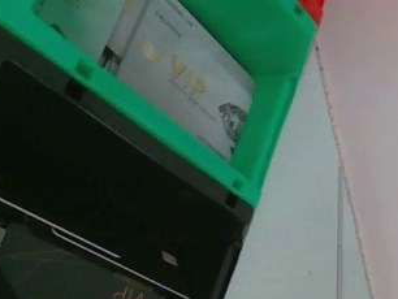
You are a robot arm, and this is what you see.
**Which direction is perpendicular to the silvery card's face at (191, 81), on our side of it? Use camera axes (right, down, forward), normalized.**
[0.63, -0.11, -0.77]

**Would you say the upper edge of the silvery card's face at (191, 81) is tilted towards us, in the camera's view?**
no

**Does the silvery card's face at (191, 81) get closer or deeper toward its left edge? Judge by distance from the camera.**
closer

